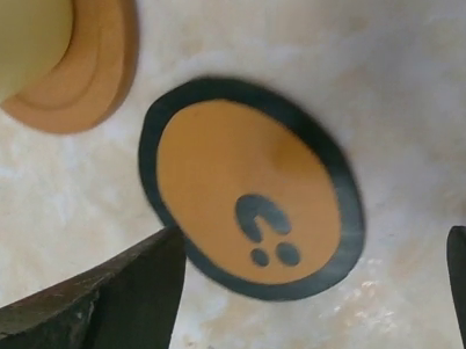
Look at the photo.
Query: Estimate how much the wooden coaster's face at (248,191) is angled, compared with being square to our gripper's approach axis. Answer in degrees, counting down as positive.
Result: -29
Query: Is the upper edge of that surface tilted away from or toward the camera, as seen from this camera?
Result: Toward
